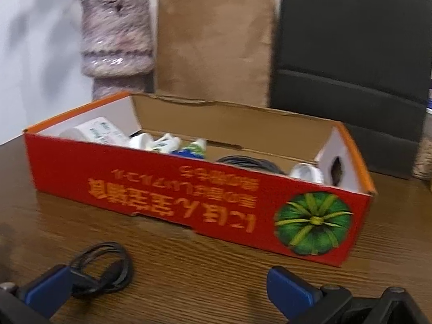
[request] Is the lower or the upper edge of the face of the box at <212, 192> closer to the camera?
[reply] Upper
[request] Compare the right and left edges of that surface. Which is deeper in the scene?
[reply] Left
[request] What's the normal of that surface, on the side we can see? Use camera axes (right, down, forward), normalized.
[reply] x=-0.26, y=0.40, z=-0.88
